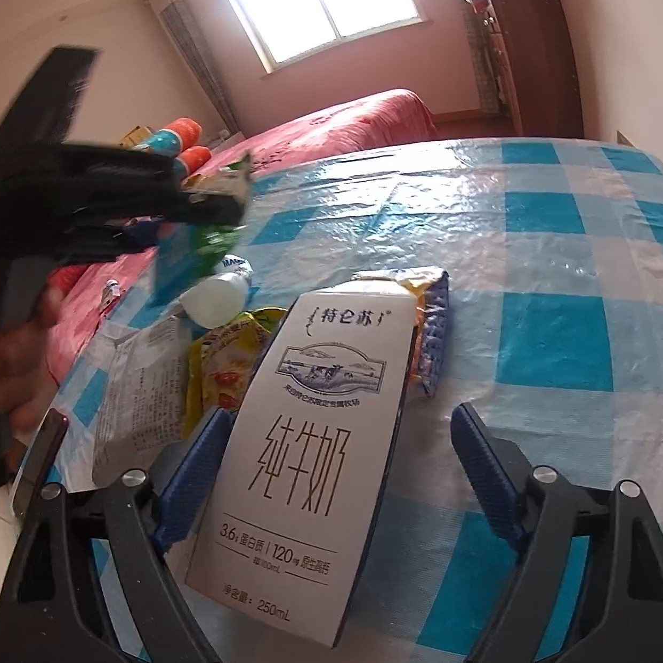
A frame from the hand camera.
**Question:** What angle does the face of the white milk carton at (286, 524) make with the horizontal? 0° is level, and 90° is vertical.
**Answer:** 12 degrees

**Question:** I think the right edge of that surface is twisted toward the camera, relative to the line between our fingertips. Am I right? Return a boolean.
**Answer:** true

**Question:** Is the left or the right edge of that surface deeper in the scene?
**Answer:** left

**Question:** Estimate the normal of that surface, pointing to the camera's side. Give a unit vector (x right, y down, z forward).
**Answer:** [-0.29, -0.48, -0.83]

